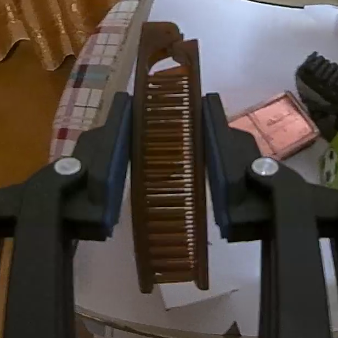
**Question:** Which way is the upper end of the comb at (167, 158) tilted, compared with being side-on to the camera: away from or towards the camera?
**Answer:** away

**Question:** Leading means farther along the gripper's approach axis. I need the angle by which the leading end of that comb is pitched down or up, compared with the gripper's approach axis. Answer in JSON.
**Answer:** {"direction": "up", "degrees": 41}

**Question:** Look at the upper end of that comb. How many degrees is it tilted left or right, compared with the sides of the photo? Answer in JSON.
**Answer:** {"direction": "none", "degrees": 0}

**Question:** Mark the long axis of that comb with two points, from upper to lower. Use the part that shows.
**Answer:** (166, 22) and (168, 292)

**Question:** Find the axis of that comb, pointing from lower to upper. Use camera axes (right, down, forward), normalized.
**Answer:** [-0.01, -0.99, 0.13]

